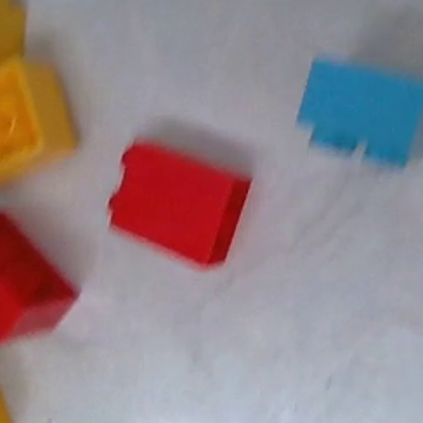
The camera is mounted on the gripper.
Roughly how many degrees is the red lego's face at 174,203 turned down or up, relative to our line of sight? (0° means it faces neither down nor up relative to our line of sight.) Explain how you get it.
Normal (right, down, forward): [-0.42, 0.04, -0.91]
Result: 2° down
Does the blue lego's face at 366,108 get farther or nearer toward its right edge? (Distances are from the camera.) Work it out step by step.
Normal (right, down, forward): [-0.42, 0.04, -0.91]
Result: nearer
